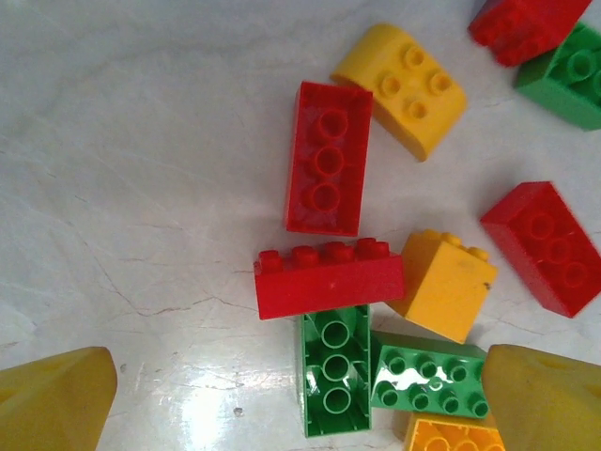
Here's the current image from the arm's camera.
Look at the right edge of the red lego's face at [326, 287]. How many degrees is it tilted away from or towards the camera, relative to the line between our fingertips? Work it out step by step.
Normal (right, down, forward): x=0.14, y=0.08, z=-0.99
Line between the fingertips: x=1.00, y=-0.01, z=0.01
Result: 7° away.
